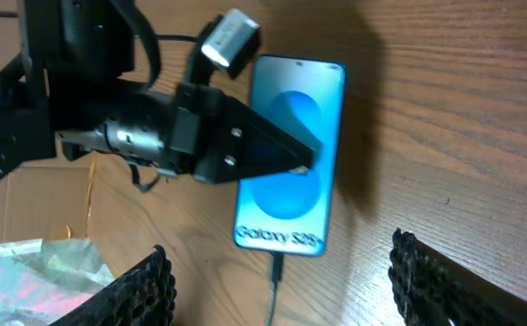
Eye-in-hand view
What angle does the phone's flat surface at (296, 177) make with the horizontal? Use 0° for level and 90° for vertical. 39°.
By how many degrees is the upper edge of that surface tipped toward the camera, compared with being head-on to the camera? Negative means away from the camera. 3
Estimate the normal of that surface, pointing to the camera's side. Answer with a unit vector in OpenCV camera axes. x=-0.11, y=0.00, z=-0.99
